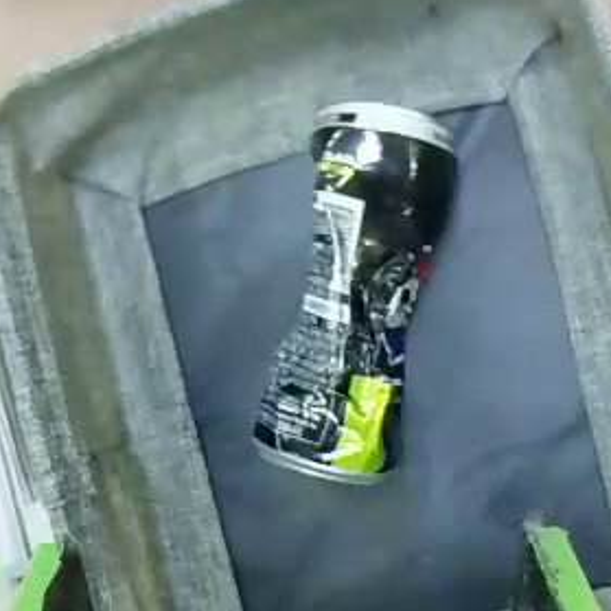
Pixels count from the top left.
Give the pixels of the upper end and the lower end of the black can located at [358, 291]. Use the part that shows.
[401, 107] and [313, 474]

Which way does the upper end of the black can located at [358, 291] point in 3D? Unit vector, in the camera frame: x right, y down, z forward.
x=0.23, y=-0.97, z=-0.10

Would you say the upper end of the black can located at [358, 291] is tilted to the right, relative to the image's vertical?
Yes.

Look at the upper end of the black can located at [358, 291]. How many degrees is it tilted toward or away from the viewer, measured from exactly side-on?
4 degrees toward the viewer.

